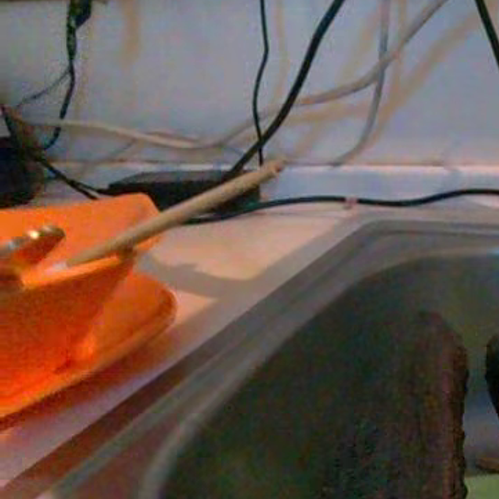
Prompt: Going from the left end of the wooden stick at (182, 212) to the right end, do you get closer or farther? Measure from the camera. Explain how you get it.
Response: Ends: right (285, 163); left (67, 268)
Axis, left to right (right, down, forward): (0.69, -0.30, -0.66)
Result: closer

